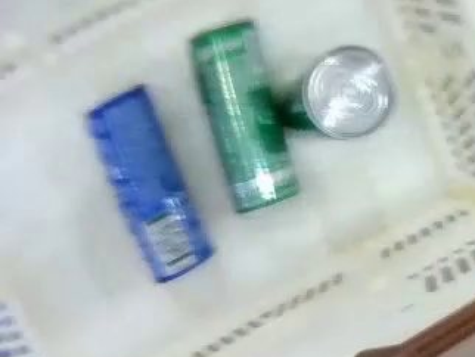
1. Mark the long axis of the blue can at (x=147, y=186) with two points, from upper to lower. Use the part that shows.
(x=112, y=98) and (x=188, y=271)
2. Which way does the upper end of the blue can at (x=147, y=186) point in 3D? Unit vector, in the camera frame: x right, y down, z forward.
[-0.42, -0.91, -0.04]
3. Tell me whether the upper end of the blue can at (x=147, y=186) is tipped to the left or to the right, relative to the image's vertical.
left
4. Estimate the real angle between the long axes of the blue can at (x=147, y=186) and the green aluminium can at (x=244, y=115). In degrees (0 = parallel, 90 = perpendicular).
8°
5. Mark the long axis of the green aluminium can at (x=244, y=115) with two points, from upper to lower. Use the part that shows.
(x=224, y=25) and (x=268, y=205)
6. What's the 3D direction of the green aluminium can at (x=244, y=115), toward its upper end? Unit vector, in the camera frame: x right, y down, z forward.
[-0.28, -0.96, -0.06]
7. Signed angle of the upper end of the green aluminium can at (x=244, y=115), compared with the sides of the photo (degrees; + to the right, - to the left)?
-14
